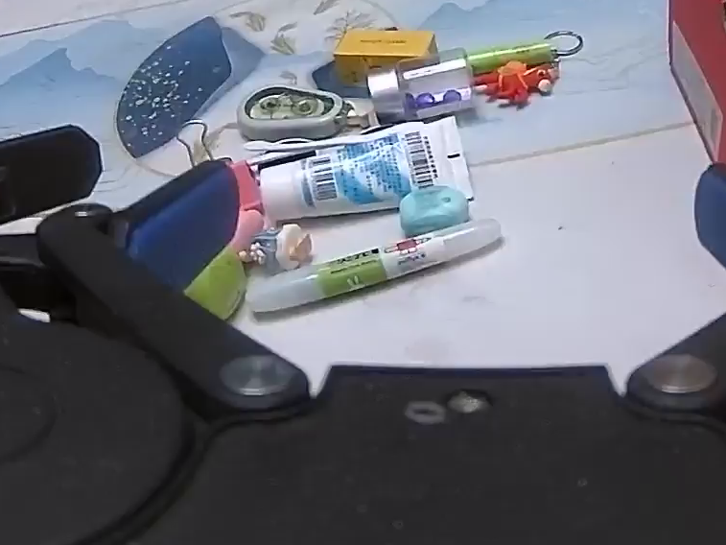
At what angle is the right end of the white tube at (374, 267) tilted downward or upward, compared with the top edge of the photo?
16° up
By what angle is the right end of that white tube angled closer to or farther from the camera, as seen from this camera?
2° closer
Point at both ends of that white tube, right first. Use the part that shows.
(500, 227) and (248, 301)
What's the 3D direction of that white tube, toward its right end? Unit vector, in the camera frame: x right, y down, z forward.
x=0.95, y=-0.29, z=-0.04
